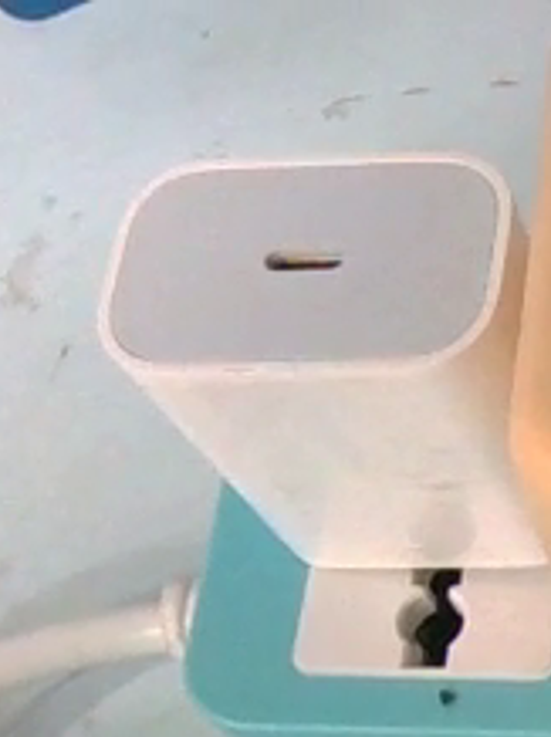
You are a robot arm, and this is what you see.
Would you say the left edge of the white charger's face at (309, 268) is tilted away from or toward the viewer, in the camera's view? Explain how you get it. Normal (right, down, forward): x=-0.33, y=-0.56, z=-0.76
Result: Away.
